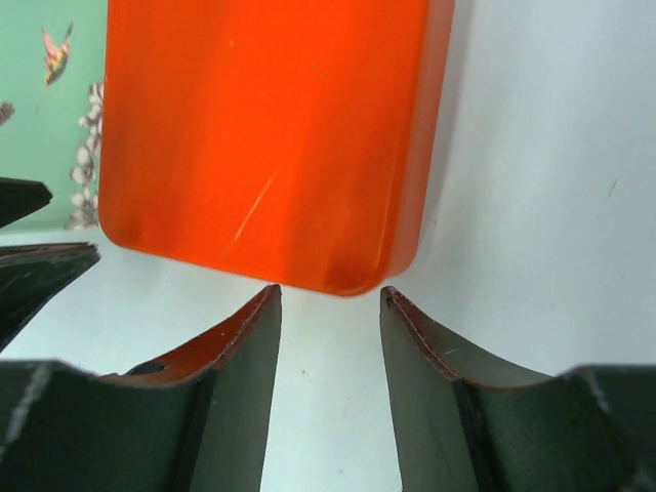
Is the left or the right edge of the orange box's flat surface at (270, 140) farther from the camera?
the left edge

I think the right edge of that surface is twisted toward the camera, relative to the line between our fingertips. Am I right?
yes

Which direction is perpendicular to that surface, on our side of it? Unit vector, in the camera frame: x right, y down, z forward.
(-0.40, 0.00, -0.92)

